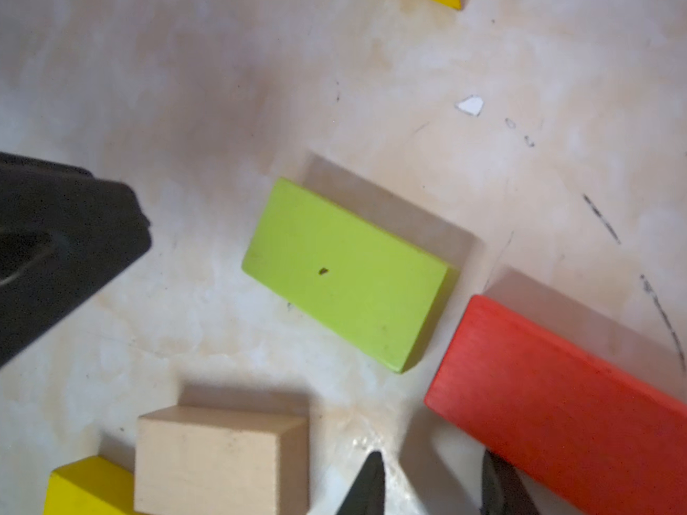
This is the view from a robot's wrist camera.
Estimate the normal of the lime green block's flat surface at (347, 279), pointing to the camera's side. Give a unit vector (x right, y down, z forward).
[-0.51, -0.11, -0.85]
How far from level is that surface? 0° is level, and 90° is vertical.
0°.
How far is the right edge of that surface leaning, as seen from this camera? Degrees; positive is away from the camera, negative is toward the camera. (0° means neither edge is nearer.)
-30
